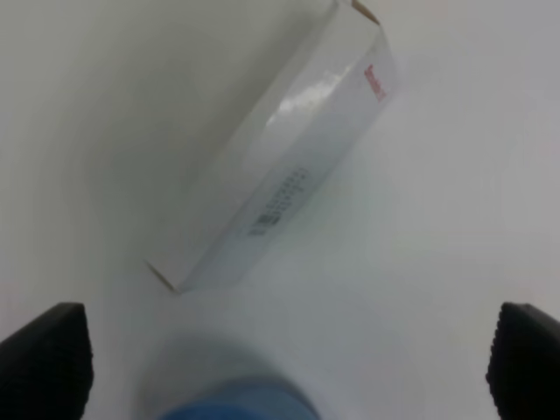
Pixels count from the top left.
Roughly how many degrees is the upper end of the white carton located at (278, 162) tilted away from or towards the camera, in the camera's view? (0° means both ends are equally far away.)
7° towards.
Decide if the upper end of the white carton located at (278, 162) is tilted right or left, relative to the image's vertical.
Right.
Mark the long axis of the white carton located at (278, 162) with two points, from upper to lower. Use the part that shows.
(383, 21) and (179, 295)
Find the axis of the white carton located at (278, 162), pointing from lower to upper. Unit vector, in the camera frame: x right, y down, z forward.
[0.60, -0.78, -0.18]
